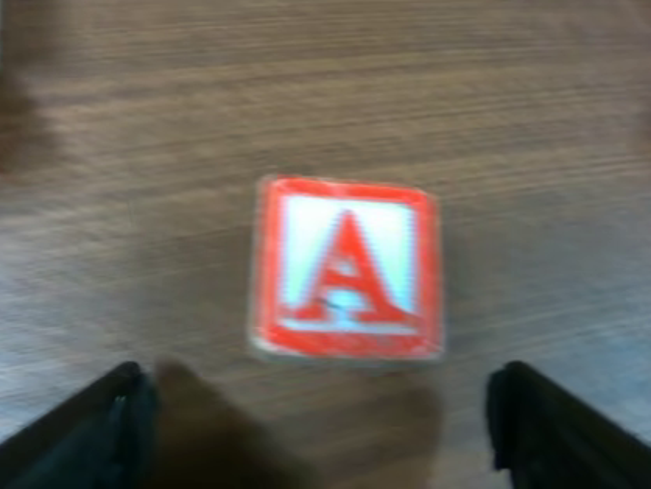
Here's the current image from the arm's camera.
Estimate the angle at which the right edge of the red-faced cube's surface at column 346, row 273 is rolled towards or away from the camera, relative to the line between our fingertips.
8° away from the camera.
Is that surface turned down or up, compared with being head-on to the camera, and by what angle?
12° up.
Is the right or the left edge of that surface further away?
The right edge.
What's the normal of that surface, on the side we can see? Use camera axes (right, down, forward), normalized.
[0.14, -0.26, -0.96]
